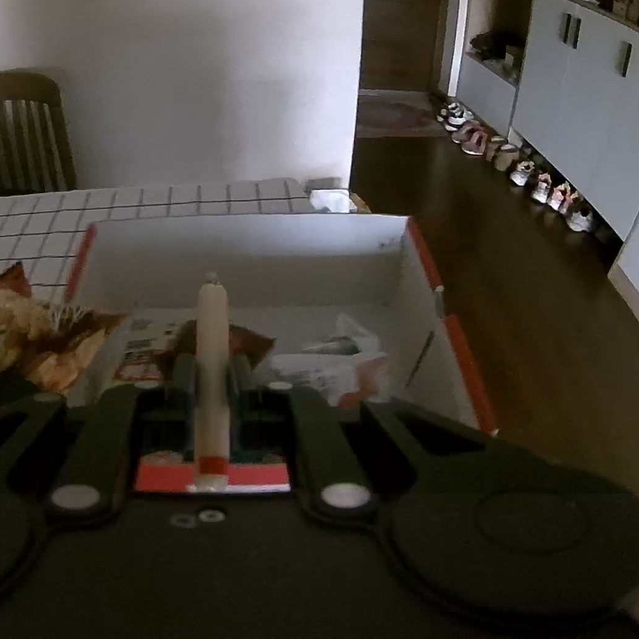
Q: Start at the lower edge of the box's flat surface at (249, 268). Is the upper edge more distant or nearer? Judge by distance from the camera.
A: Nearer
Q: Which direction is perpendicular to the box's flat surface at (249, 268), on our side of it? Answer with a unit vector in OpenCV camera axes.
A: x=0.13, y=0.72, z=-0.69
